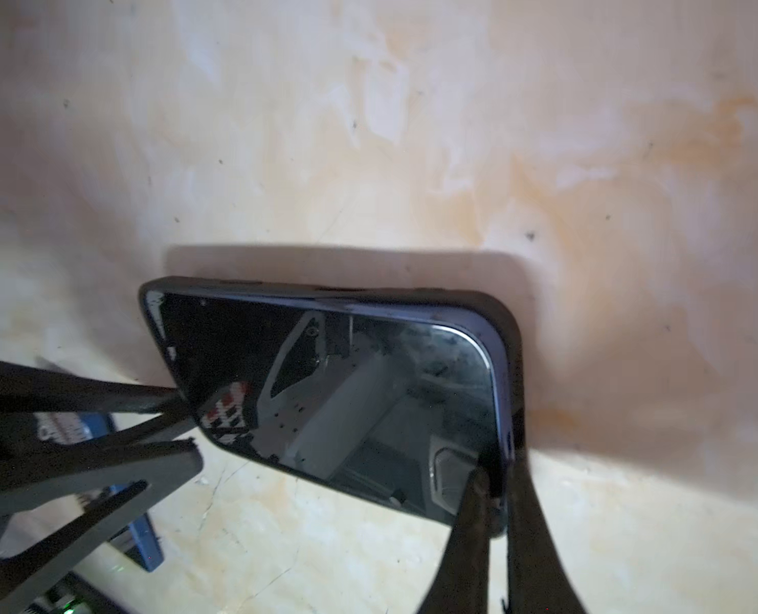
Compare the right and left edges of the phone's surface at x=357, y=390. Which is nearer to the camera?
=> Right.
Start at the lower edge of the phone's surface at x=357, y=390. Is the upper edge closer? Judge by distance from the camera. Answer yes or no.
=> Yes.
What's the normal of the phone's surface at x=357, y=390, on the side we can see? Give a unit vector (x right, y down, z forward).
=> x=-0.61, y=0.37, z=-0.71
